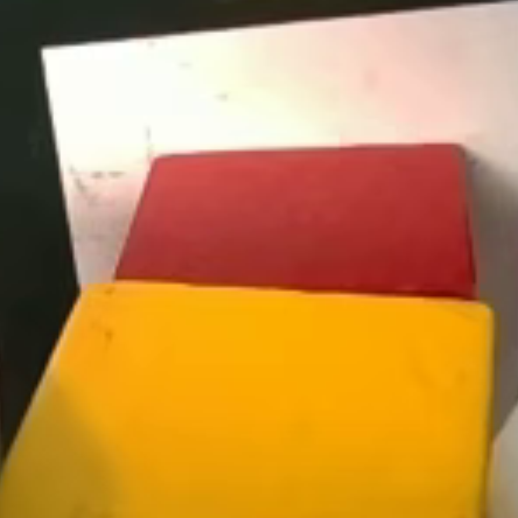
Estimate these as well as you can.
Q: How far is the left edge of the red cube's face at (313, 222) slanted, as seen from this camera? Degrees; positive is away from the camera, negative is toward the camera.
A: 2
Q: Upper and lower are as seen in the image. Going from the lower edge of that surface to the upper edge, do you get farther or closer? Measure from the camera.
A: farther
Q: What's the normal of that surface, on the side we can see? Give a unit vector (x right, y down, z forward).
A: (-0.03, -0.90, -0.43)
